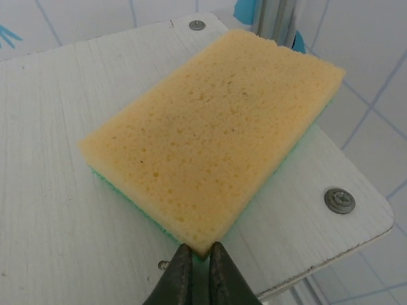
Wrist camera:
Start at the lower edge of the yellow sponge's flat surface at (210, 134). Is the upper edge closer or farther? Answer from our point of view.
Farther
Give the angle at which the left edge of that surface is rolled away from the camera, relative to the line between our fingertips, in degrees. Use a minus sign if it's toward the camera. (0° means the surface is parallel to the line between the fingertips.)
1
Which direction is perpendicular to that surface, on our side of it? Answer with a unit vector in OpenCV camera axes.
(-0.01, -0.59, -0.81)
